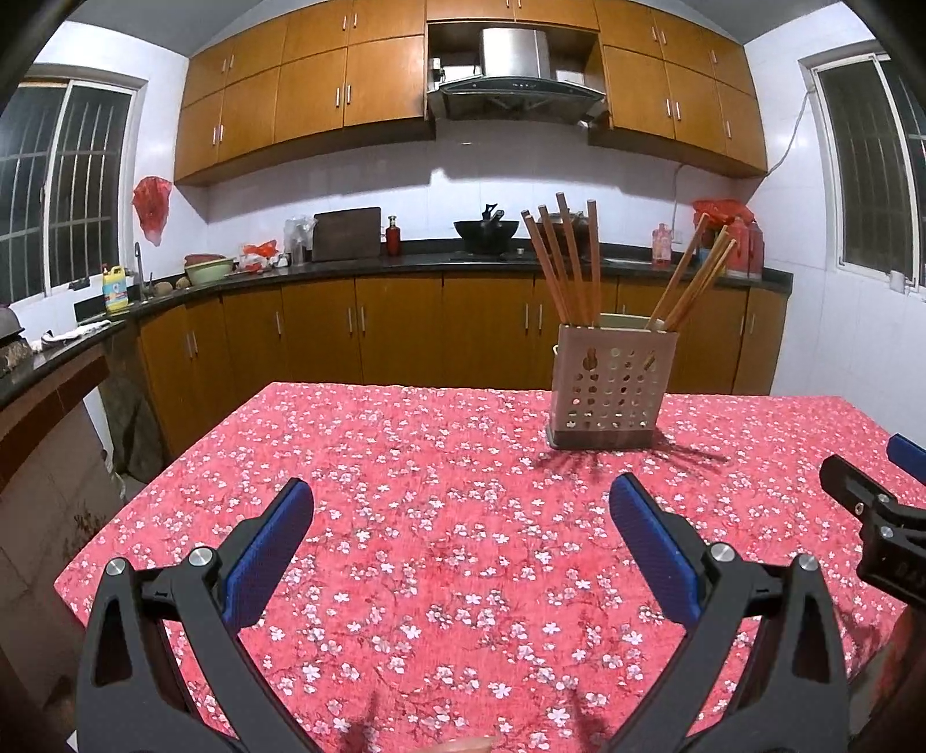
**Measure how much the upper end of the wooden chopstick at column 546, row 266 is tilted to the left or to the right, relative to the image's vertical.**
Left by 20 deg

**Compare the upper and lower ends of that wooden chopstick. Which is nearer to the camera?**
Upper

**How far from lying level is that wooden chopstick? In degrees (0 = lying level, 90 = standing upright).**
60 deg

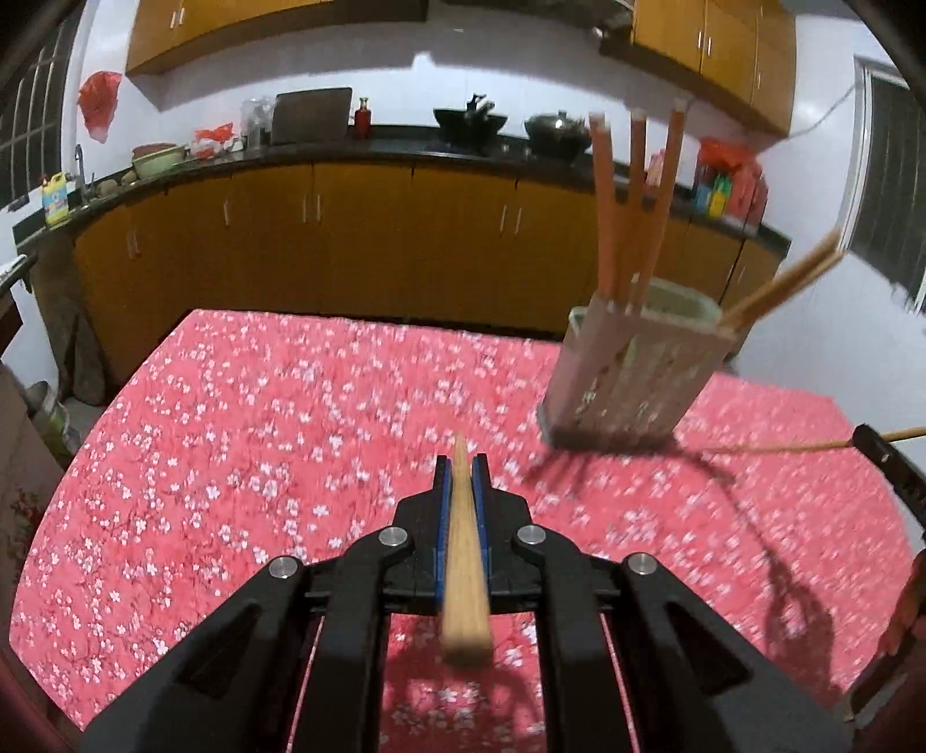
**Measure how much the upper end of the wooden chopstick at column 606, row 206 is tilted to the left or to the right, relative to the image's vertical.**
Left by 3 deg

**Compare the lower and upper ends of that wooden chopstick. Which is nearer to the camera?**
Upper

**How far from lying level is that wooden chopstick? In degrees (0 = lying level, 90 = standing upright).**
61 deg

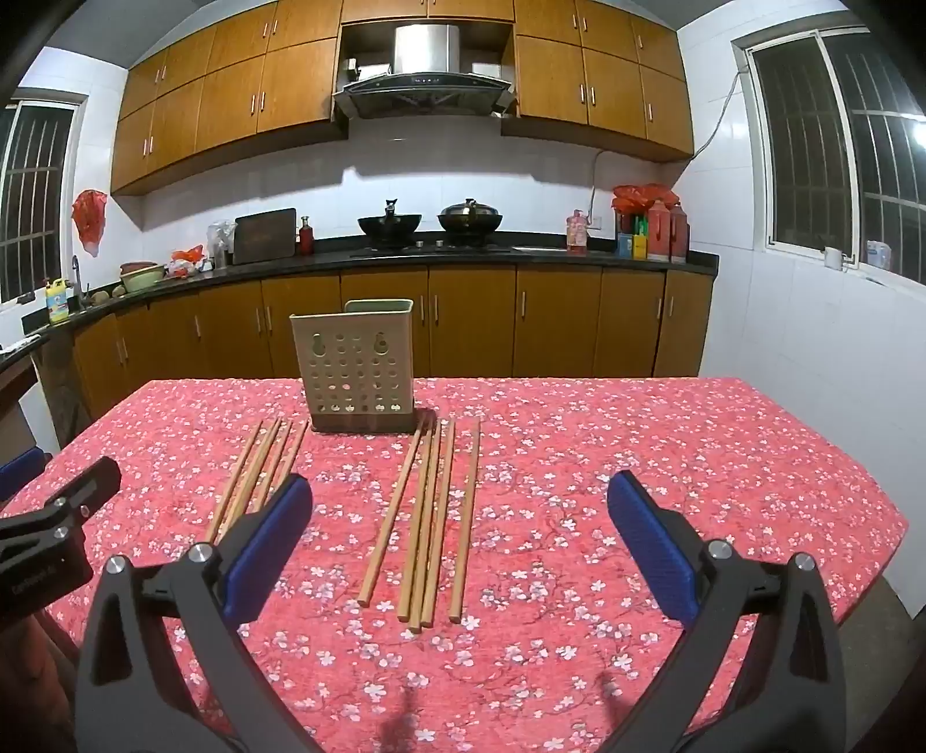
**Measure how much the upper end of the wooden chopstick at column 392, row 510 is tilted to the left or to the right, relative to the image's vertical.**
Right by 18 deg

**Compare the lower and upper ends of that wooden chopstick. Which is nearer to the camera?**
Lower

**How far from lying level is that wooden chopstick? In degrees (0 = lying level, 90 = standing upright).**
1 deg

